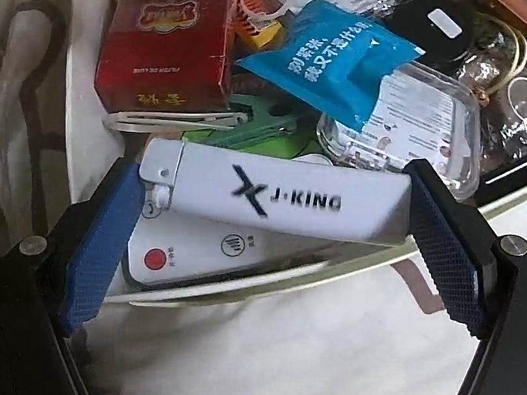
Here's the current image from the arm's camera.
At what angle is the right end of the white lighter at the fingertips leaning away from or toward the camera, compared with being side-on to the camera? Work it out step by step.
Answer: Ends: right (411, 212); left (139, 166)
Axis, left to right (right, down, forward): (0.98, 0.18, -0.09)
Result: toward the camera by 4°
